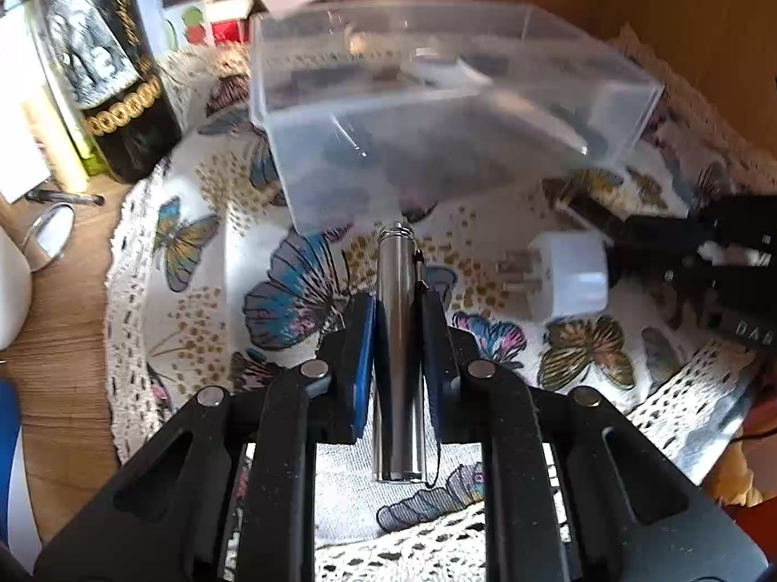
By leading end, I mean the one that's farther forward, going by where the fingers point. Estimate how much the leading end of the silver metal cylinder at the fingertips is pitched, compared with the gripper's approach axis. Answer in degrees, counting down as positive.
-26

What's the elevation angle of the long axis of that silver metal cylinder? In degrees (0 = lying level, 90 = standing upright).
8°

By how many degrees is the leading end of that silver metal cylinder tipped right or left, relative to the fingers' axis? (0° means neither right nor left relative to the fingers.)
1° right

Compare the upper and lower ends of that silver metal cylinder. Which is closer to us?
the lower end

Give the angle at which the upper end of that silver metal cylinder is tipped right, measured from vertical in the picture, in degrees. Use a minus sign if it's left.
0

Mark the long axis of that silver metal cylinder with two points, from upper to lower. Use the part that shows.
400,222 and 398,482

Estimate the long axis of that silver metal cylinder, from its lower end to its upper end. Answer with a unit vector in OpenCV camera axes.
[0.03, -0.80, 0.60]

